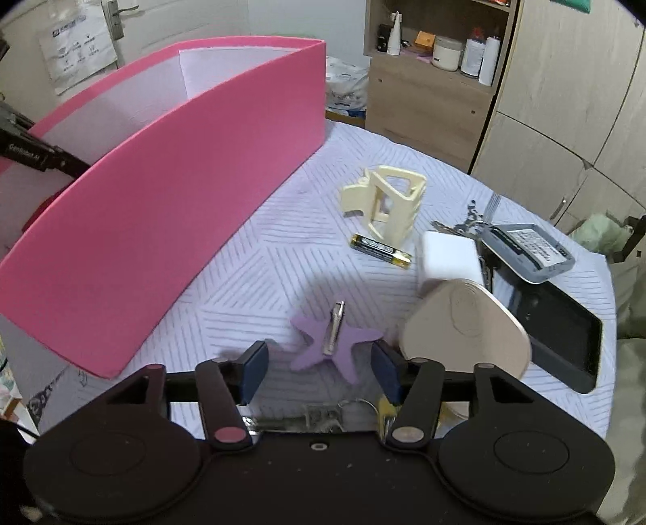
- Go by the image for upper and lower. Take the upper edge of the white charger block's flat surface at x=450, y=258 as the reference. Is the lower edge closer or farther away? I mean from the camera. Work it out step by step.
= Normal (right, down, forward): (-0.02, -0.57, -0.82)
Result: Closer.
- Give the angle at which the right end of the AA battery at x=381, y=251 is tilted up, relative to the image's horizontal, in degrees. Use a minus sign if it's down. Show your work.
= Ends: right x=411, y=263; left x=351, y=239
Result: -21
